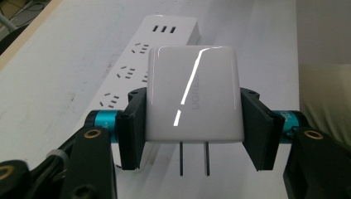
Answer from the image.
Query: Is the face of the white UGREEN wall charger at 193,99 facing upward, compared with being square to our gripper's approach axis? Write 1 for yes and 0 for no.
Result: 1
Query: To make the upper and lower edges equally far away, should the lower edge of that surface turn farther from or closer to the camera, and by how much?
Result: turn it farther from the camera by 13°
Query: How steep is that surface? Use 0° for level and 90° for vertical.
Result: 19°
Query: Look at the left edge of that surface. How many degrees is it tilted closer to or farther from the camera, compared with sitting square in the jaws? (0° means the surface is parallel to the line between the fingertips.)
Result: farther by 3°
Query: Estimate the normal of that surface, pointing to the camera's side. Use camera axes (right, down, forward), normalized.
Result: [-0.06, -0.22, -0.97]
